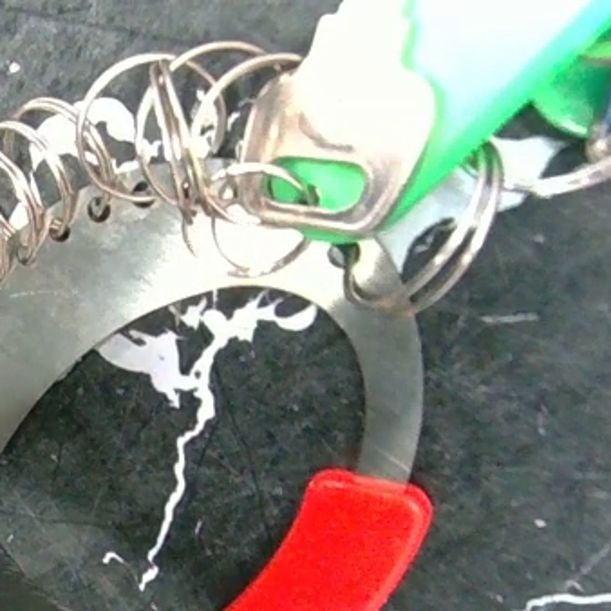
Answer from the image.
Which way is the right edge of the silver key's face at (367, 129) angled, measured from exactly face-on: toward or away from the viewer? toward
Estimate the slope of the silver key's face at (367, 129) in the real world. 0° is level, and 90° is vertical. 19 degrees
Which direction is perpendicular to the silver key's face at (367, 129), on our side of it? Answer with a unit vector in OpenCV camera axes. [-0.49, 0.01, -0.87]
